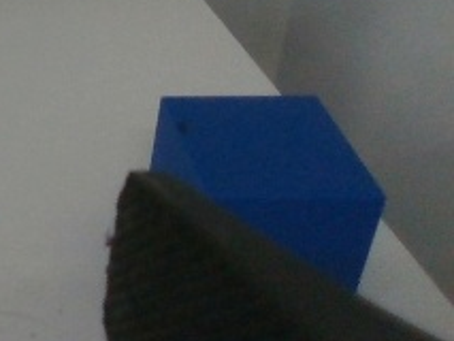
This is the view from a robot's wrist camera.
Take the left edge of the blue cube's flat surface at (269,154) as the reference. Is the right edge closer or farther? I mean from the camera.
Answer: Farther
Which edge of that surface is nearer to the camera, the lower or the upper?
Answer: The lower edge
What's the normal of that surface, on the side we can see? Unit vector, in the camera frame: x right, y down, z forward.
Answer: x=0.21, y=-0.78, z=-0.58
